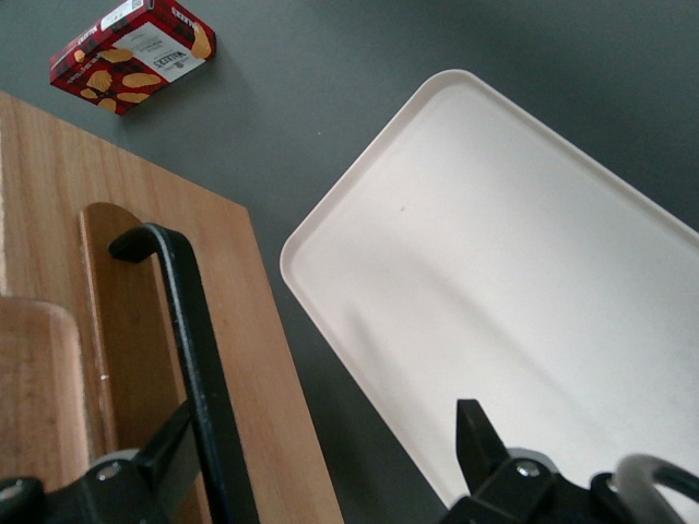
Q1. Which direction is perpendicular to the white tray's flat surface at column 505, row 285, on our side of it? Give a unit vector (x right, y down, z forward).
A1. [-0.46, -0.17, -0.87]

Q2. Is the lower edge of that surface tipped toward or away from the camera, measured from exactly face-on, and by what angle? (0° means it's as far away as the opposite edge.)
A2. Toward the camera by 7 deg.

